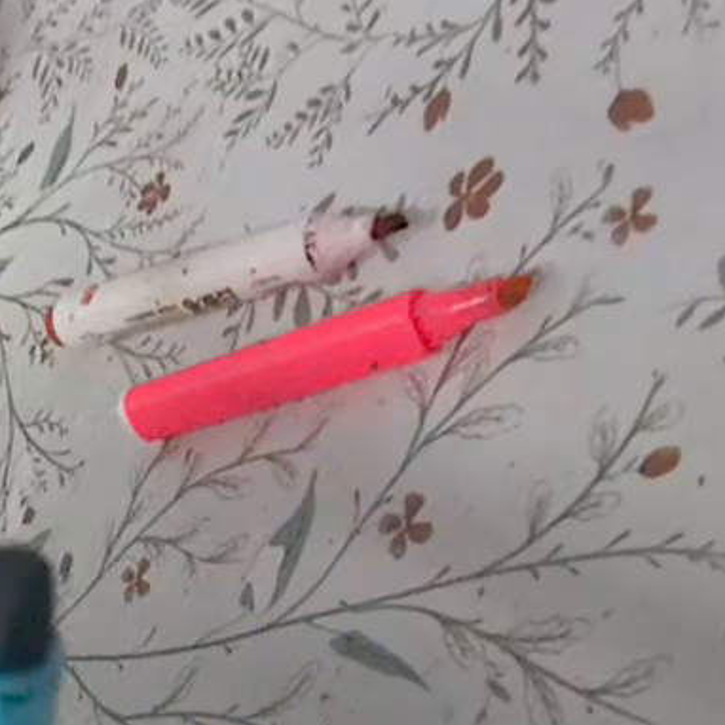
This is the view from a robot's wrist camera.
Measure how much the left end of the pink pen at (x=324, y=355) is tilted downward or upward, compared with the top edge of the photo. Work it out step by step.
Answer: Ends: left (x=125, y=420); right (x=534, y=287)
Result: 18° down.
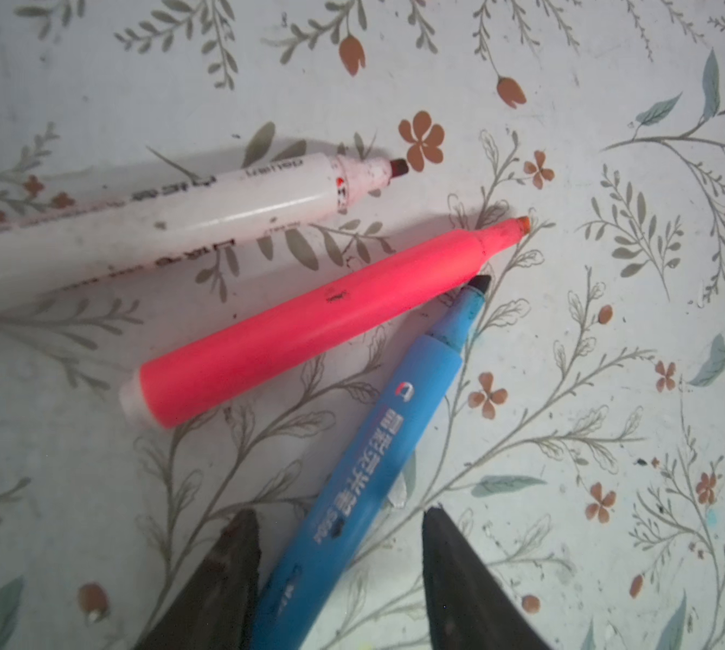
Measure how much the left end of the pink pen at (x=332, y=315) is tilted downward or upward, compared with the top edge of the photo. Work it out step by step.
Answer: Ends: left (x=126, y=416); right (x=528, y=219)
Result: 26° down.
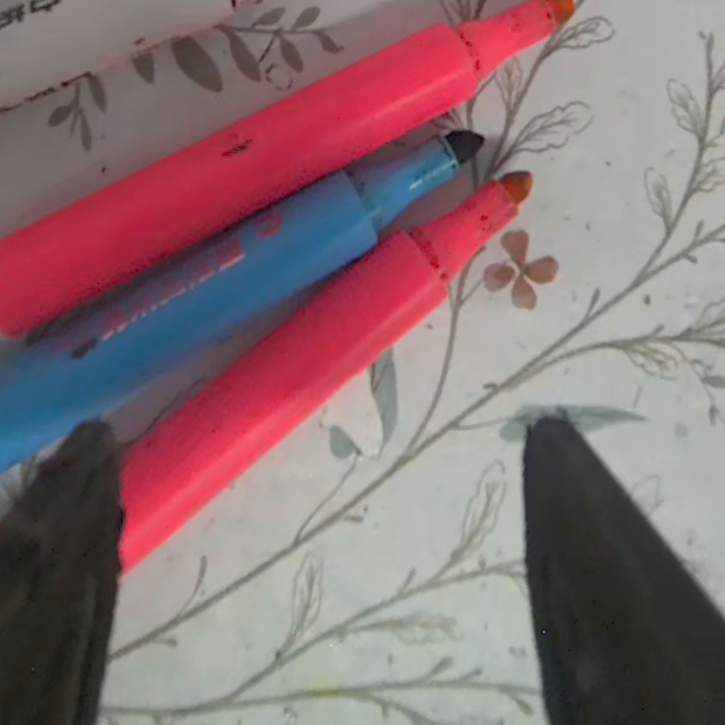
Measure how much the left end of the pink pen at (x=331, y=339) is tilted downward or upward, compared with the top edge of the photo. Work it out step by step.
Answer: Ends: left (x=103, y=528); right (x=528, y=175)
Result: 40° down.
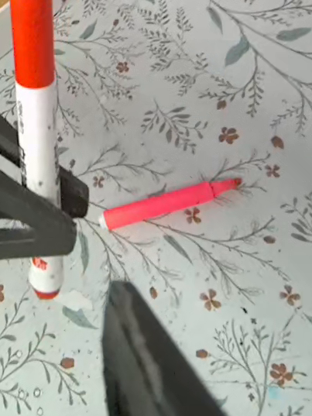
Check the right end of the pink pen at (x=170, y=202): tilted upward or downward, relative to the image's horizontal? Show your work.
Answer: Ends: right (x=242, y=180); left (x=102, y=222)
Result: Up.
